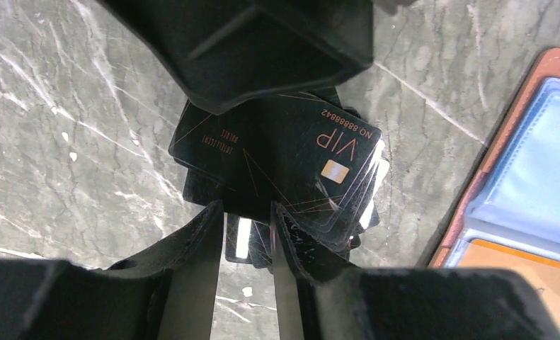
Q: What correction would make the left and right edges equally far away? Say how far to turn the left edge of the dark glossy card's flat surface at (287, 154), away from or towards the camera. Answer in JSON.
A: {"turn": "away", "degrees": 3}
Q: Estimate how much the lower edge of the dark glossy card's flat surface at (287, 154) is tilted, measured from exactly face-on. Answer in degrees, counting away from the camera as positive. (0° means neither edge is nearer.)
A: 12
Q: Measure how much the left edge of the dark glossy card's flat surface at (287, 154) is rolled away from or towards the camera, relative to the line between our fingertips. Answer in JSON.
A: {"direction": "away", "degrees": 2}
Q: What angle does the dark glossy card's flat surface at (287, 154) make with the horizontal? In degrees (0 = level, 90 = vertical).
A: 3 deg
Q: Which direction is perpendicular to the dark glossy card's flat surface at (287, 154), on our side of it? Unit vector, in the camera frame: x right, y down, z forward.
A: [0.03, 0.26, -0.97]
